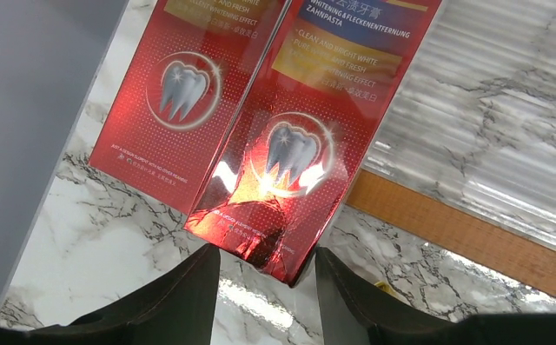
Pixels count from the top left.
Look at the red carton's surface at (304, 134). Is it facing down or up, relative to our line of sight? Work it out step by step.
Normal (right, down, forward): (-0.18, -0.15, -0.97)
Result: up
